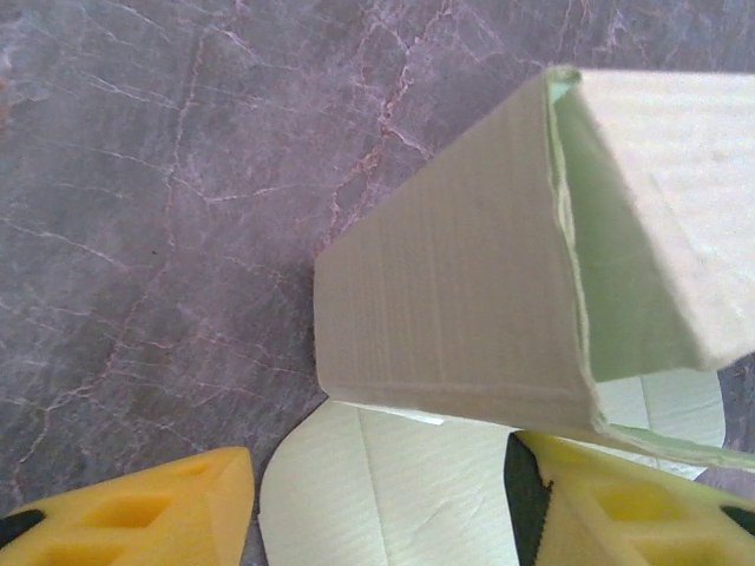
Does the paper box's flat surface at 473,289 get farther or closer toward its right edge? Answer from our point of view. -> closer
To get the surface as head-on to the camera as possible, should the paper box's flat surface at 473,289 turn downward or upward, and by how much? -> turn it upward by 3 degrees
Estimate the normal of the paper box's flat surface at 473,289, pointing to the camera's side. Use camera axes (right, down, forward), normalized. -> [-0.90, 0.02, -0.43]
